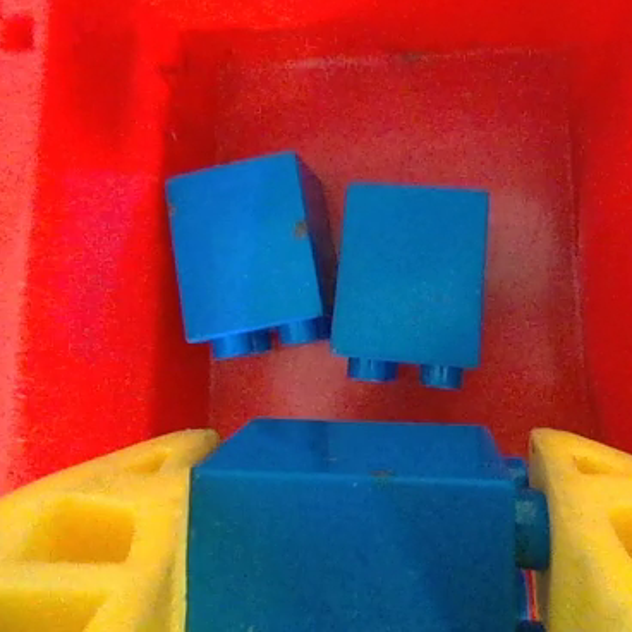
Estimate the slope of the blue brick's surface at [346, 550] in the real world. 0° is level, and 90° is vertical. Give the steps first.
Normal (right, down, forward): x=-0.10, y=0.02, z=-0.99
Up: x=-0.23, y=-0.03, z=-0.97
Result: 8 degrees
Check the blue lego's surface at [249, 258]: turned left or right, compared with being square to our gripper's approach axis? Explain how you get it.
Normal (right, down, forward): x=-0.21, y=-0.03, z=-0.98
Fingers: x=0.08, y=-0.57, z=0.82
Result: left
